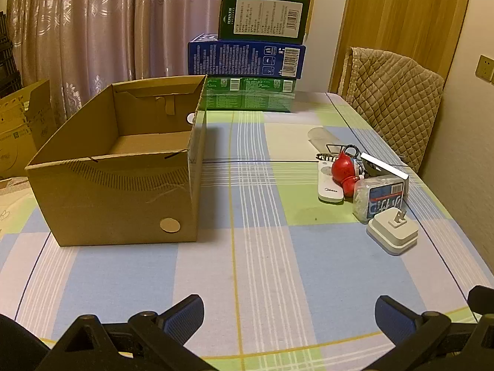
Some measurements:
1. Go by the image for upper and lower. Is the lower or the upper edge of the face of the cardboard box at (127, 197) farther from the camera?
lower
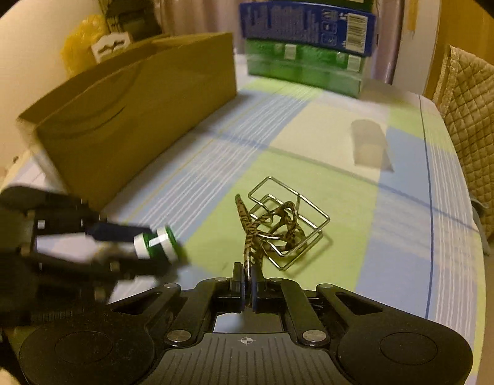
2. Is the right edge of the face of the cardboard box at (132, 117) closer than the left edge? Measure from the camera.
no
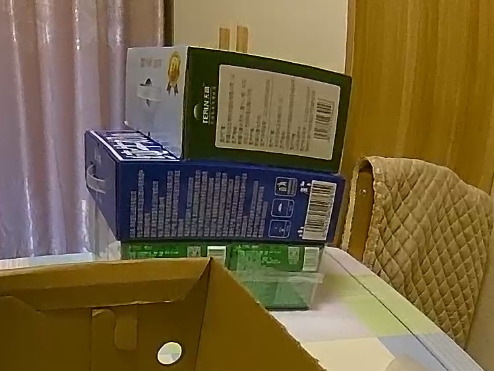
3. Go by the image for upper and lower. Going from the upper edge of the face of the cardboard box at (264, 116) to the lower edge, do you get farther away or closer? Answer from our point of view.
farther away
